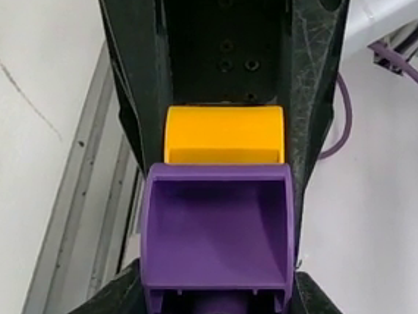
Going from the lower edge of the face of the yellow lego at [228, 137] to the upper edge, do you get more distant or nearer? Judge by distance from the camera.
More distant.

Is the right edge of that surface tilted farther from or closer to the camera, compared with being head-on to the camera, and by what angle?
Closer to the camera by 1 degree.

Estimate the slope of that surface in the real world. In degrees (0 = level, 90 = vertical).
26 degrees.

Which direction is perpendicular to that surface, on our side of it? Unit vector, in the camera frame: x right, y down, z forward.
(-0.05, -0.47, -0.88)

